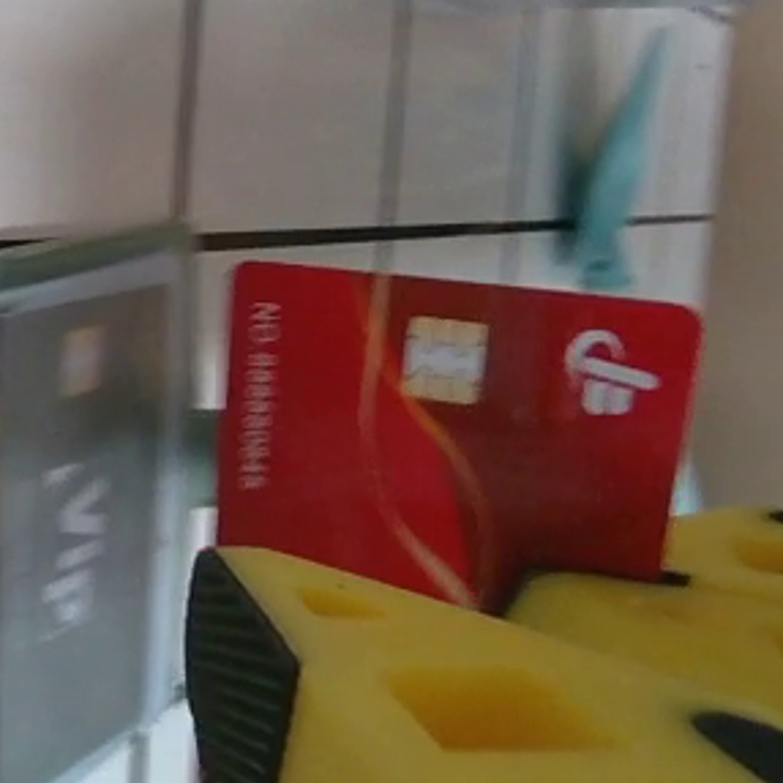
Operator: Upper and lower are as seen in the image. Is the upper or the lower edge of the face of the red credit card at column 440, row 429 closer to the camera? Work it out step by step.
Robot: Normal (right, down, forward): (-0.02, 0.23, -0.97)
Result: upper
